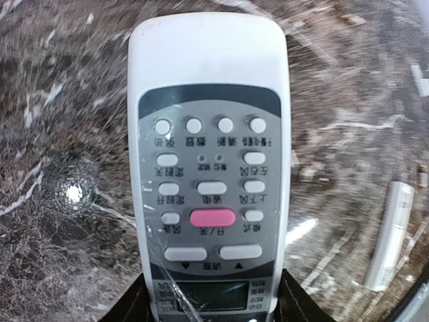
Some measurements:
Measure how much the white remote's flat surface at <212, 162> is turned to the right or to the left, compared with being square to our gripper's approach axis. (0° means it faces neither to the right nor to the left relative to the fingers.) 0°
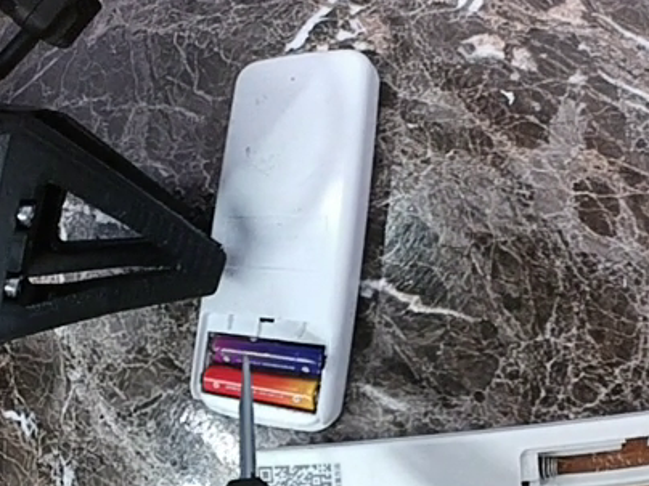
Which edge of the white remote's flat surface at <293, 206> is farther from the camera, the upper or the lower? The upper edge
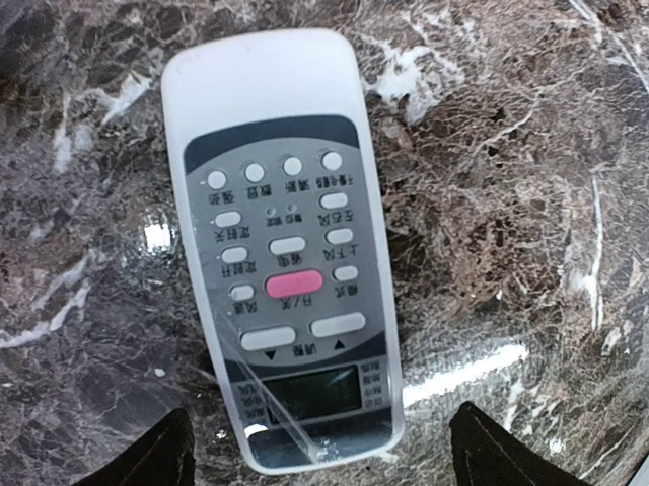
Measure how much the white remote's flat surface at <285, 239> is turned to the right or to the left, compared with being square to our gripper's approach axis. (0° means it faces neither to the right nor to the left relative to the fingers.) To the right by 7°
